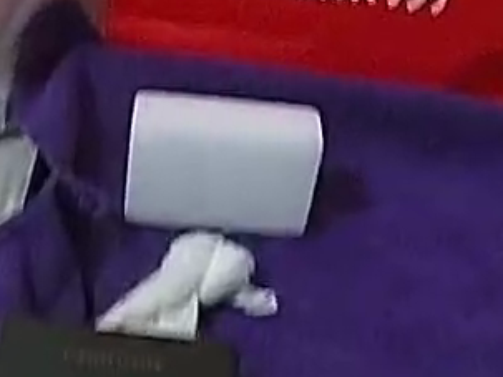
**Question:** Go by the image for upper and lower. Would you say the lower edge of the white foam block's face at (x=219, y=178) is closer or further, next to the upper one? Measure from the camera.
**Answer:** further

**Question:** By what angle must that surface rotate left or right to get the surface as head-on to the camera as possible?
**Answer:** turn it 1° left

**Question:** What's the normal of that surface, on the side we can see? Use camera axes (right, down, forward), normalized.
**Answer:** x=0.04, y=0.51, z=-0.86

